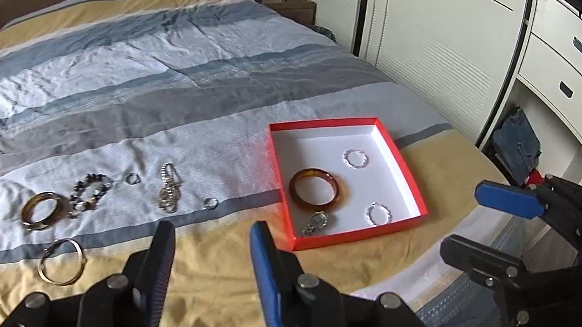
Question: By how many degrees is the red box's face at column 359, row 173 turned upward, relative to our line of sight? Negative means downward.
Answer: 43

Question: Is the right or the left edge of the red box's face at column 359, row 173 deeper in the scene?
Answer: Right.

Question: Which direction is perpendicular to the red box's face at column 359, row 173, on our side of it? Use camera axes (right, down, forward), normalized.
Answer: x=0.15, y=-0.66, z=-0.73

